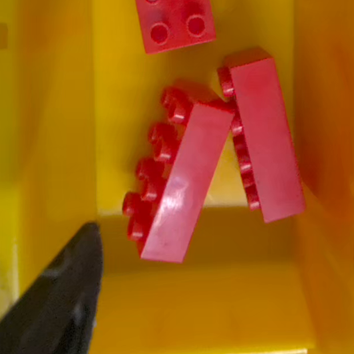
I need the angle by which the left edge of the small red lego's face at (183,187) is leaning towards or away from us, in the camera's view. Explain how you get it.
Normal (right, down, forward): [0.08, 0.45, -0.89]
Result: 6° towards us
